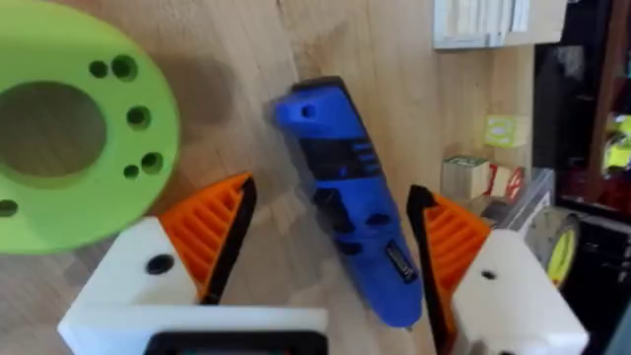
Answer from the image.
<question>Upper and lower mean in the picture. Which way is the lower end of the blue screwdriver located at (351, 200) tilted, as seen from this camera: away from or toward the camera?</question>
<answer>Away</answer>
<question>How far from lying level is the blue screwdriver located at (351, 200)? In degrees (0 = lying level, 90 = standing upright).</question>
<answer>6°</answer>
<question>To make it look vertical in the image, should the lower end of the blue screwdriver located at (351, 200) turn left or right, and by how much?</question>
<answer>Turn it left by 24°</answer>
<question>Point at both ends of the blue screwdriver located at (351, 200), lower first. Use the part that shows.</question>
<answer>(407, 327) and (300, 82)</answer>
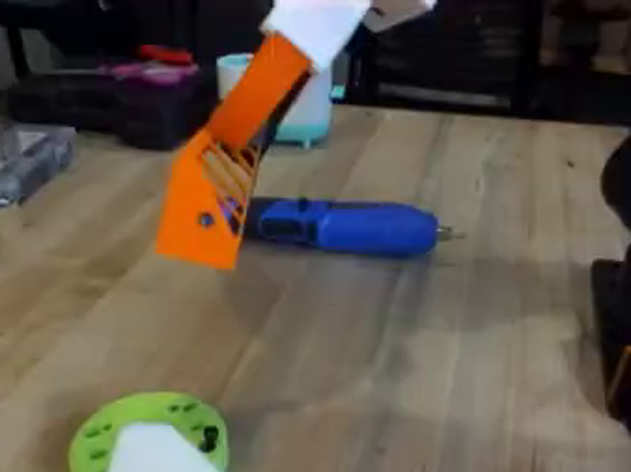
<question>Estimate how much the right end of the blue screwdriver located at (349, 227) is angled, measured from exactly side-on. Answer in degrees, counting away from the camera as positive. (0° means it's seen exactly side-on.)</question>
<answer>-8</answer>
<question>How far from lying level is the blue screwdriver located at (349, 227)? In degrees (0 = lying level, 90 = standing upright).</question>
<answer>1°</answer>
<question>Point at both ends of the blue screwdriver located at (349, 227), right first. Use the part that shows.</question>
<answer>(454, 235) and (245, 219)</answer>
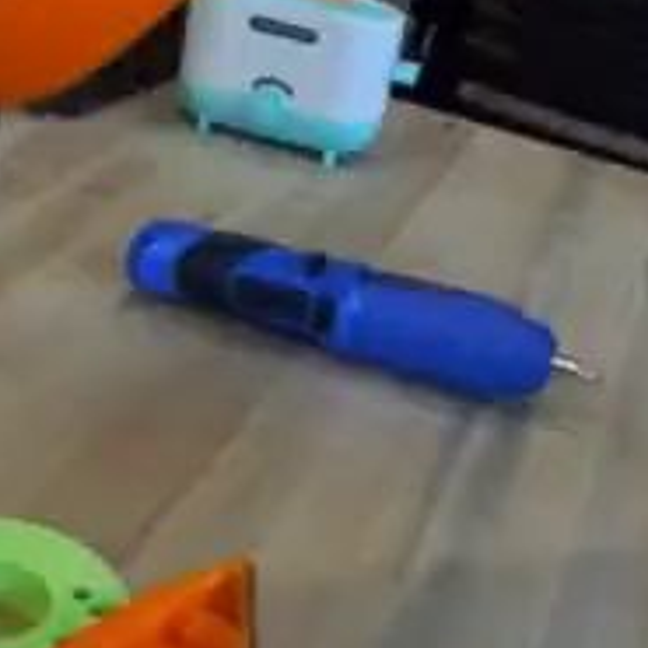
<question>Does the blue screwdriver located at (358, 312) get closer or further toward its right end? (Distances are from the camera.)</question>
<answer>Closer</answer>
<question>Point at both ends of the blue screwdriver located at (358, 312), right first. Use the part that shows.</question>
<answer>(588, 380) and (131, 244)</answer>
